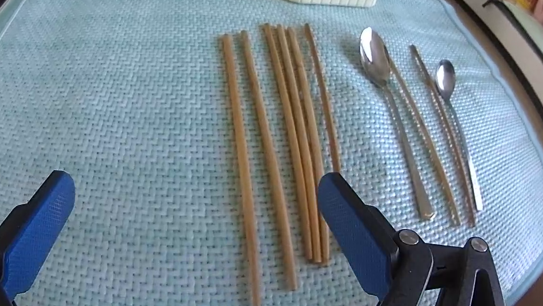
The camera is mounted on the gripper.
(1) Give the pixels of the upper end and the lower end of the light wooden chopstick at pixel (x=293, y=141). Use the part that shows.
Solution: (x=266, y=23) and (x=308, y=260)
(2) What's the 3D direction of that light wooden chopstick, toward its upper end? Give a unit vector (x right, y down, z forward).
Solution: [-0.11, -0.86, 0.49]
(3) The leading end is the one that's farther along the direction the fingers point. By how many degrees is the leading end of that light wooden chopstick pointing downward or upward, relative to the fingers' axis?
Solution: 32° upward
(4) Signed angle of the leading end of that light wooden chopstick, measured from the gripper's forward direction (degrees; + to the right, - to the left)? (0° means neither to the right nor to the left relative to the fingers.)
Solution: 3
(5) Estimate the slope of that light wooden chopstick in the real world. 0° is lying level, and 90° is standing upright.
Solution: 1°
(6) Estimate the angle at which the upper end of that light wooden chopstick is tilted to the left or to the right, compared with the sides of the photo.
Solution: 10° to the left
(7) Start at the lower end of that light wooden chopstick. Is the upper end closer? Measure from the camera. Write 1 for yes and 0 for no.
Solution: 0
